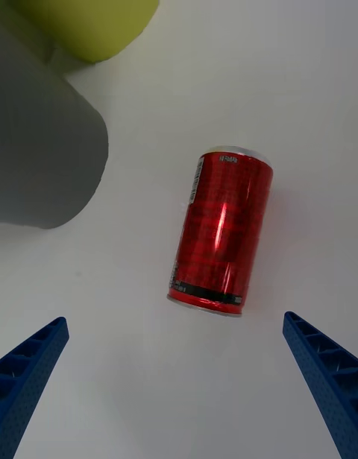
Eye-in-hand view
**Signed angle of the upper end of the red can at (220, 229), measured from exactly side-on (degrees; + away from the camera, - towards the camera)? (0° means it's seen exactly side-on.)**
8

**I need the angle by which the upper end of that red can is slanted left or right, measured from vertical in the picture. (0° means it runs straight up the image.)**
12° right

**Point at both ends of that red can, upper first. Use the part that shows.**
(237, 147) and (204, 309)

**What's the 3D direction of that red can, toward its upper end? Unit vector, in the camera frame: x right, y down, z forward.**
x=0.21, y=-0.97, z=0.11

